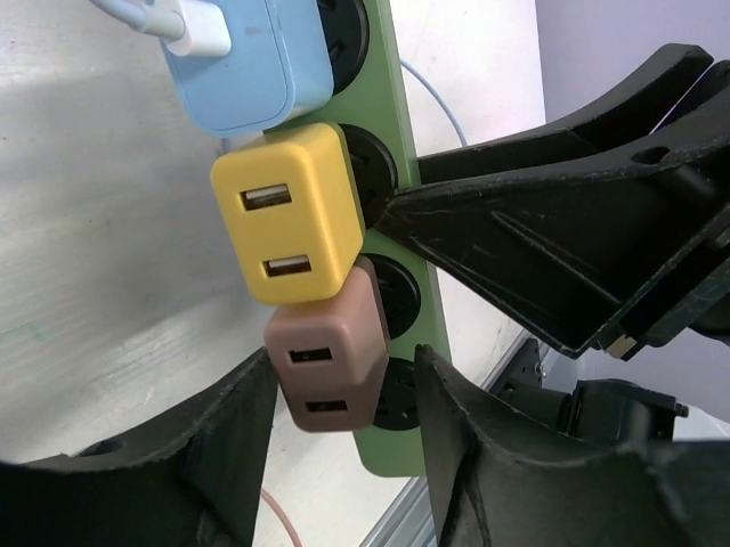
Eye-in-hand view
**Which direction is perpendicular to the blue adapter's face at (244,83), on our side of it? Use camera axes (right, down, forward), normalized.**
(-0.09, 0.44, -0.90)

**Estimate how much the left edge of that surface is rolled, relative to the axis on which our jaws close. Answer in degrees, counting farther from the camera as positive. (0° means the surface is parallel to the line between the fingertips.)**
5

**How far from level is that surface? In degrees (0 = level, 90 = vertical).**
58 deg

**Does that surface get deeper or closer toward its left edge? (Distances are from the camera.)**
Deeper

